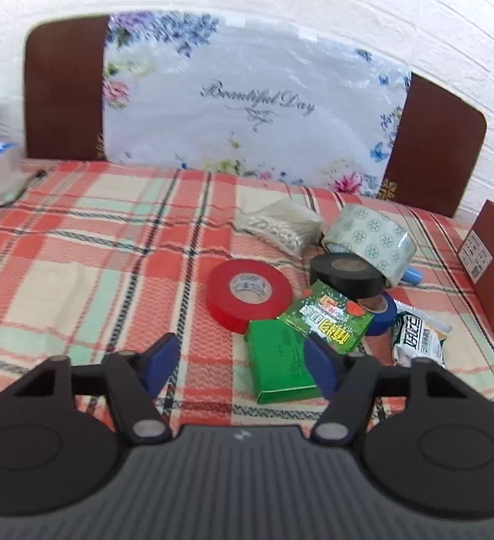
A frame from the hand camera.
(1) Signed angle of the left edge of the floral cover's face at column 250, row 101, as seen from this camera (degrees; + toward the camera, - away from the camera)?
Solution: 3
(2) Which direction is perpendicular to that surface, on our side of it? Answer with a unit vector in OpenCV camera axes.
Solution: [0.04, 0.62, -0.79]
